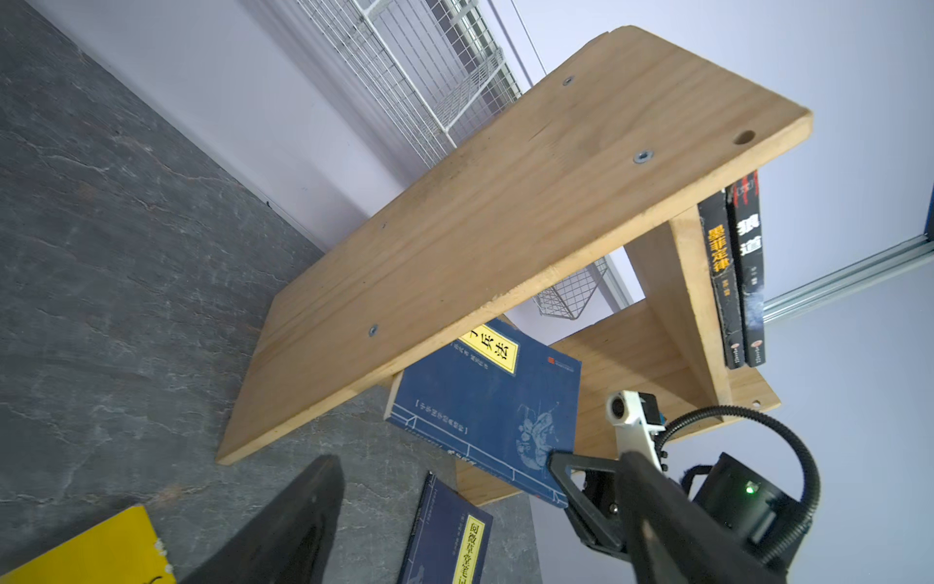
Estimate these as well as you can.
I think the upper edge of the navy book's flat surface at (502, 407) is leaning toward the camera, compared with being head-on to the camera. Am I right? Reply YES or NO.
NO

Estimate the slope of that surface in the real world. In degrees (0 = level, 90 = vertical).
29°

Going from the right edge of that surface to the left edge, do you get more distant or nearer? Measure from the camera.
nearer

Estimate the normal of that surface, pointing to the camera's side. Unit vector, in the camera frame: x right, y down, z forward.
[0.50, -0.43, -0.75]

